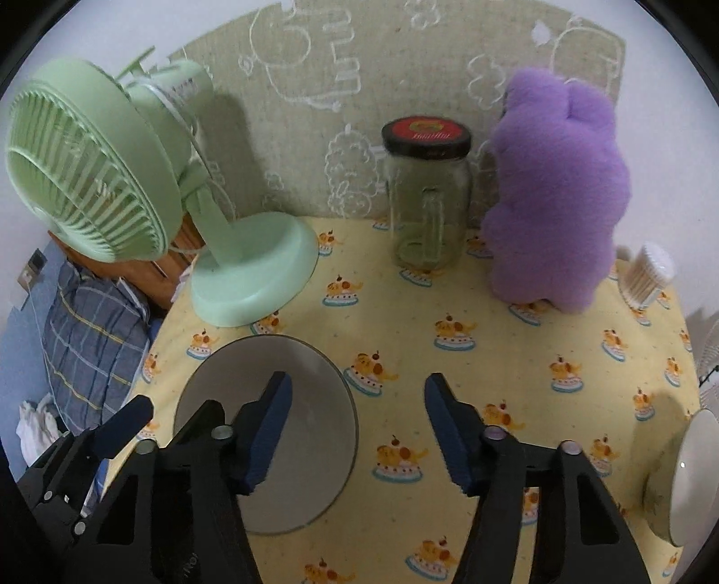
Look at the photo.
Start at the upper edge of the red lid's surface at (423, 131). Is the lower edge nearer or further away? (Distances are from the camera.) nearer
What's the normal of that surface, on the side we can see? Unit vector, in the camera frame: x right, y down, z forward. x=-0.14, y=-0.55, z=-0.83
